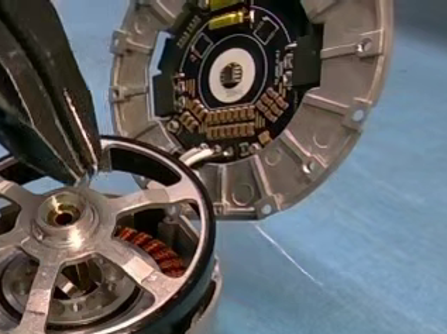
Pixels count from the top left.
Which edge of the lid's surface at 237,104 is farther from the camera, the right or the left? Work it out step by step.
Normal (right, down, forward): [-0.48, 0.06, -0.87]
Result: Left

